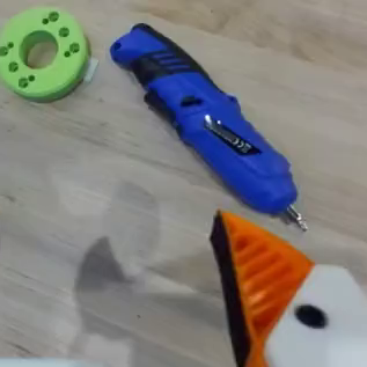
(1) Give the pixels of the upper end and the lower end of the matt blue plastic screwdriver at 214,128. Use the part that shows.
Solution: 125,31 and 307,229
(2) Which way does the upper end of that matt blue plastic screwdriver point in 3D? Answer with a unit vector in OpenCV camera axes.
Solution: x=-0.64, y=-0.76, z=0.13
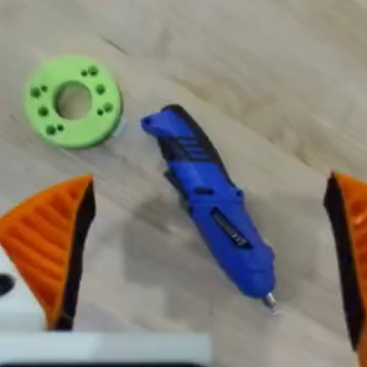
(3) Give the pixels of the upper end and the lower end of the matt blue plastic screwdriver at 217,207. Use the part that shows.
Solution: 165,106 and 272,312
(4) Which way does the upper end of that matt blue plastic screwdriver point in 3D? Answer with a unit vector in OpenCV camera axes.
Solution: x=-0.46, y=-0.89, z=0.05
